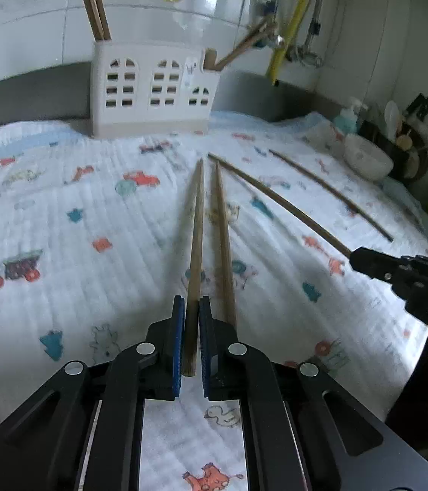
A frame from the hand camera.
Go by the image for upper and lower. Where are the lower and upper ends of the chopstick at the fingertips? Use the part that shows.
column 188, row 376 and column 202, row 159
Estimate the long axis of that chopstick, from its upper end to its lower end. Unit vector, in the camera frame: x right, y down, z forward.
[0.01, 0.69, -0.72]
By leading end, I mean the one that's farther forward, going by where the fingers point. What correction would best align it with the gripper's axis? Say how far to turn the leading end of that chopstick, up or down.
Turn it 28° down
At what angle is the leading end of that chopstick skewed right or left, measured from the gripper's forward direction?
4° right
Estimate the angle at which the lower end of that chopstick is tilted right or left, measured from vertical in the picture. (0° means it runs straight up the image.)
4° left
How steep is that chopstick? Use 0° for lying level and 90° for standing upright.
3°
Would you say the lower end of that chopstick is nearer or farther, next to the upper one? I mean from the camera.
Nearer
